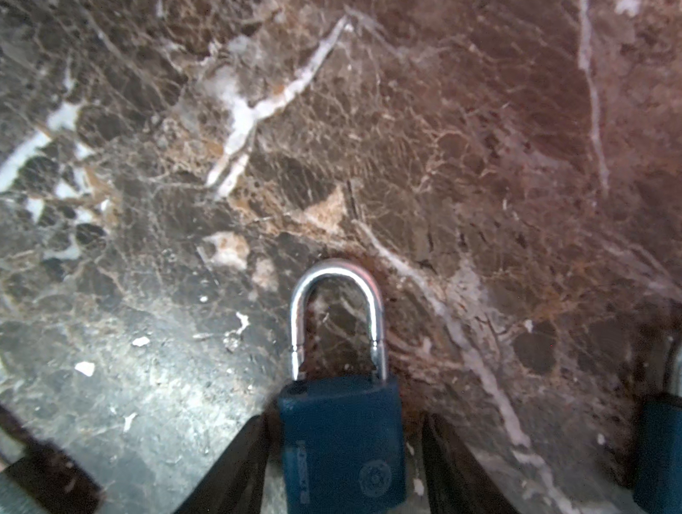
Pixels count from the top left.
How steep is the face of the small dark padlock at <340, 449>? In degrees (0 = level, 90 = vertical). 2°.
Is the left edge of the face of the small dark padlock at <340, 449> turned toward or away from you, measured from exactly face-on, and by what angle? 3° toward me.
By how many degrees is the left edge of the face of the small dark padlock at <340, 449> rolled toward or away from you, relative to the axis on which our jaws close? 3° toward me.
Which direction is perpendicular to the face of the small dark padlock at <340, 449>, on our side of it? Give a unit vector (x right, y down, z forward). (0.05, -0.01, -1.00)
